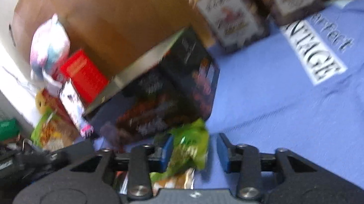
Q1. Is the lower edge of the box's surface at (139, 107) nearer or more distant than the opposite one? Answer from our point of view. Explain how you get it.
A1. Normal (right, down, forward): x=-0.25, y=0.64, z=-0.73
Result: more distant

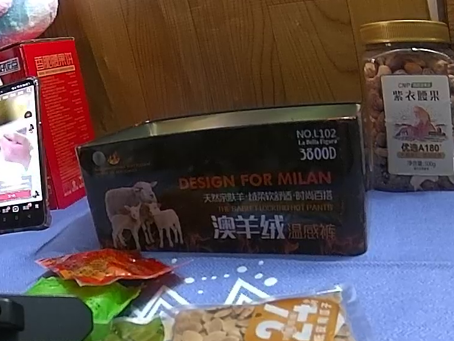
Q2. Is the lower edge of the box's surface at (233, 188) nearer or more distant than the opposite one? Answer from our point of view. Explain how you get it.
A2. Normal (right, down, forward): x=-0.31, y=0.25, z=-0.92
Result: more distant

